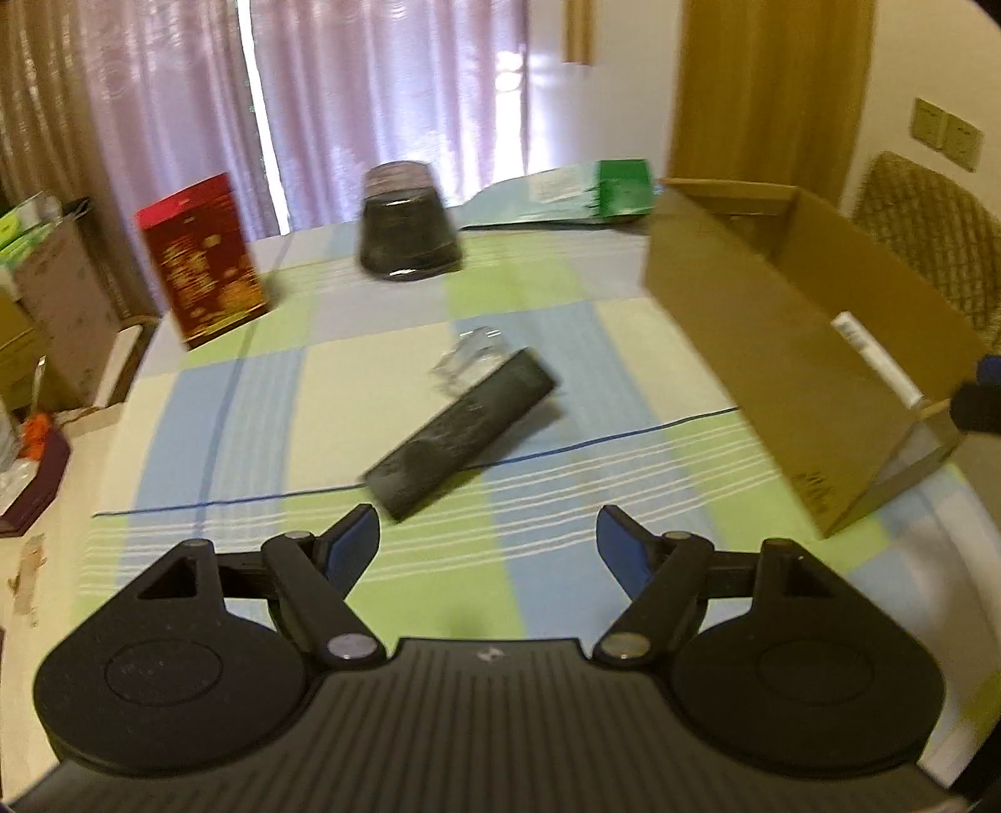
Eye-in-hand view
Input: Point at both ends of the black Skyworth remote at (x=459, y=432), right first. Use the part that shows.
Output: (x=541, y=363) and (x=377, y=500)
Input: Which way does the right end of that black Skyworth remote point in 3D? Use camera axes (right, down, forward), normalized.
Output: (0.75, -0.62, 0.23)
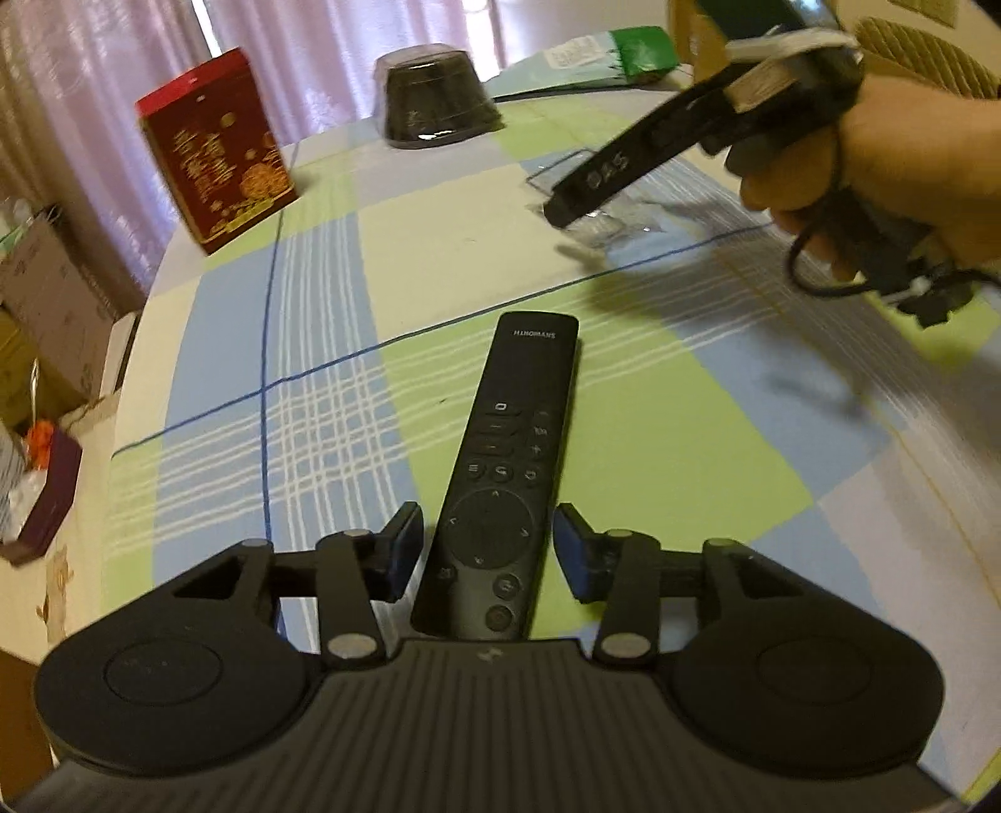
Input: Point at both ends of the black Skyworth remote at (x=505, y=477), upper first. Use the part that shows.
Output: (x=545, y=310) and (x=462, y=643)
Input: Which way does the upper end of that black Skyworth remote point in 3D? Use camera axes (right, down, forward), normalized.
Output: (0.22, -0.81, 0.54)
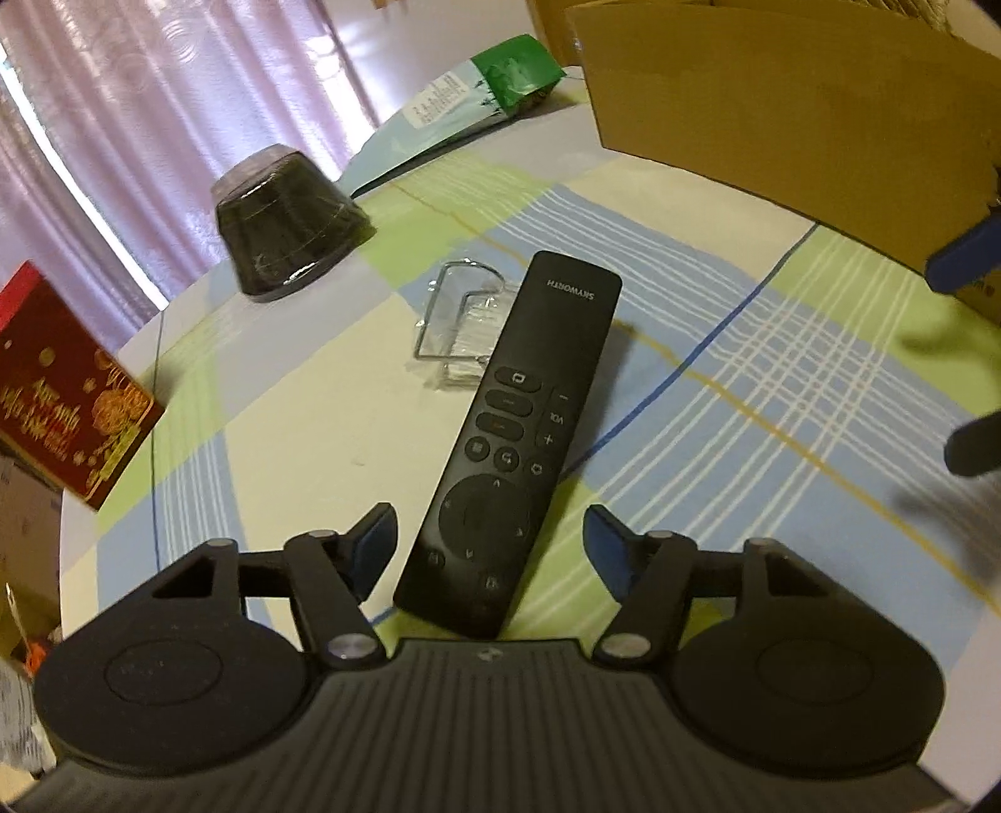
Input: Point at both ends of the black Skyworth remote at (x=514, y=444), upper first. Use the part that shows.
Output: (x=581, y=260) and (x=443, y=626)
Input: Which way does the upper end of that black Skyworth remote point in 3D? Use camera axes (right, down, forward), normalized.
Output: (0.35, -0.90, 0.24)
